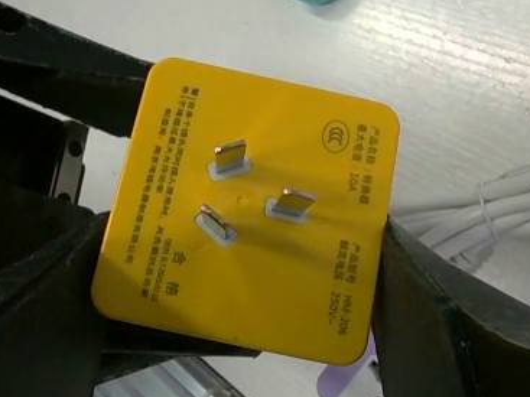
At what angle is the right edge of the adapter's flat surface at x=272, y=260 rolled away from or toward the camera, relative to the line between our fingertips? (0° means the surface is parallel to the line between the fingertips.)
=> 4 degrees away from the camera
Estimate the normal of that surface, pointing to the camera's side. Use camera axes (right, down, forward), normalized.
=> x=0.07, y=-0.18, z=-0.98
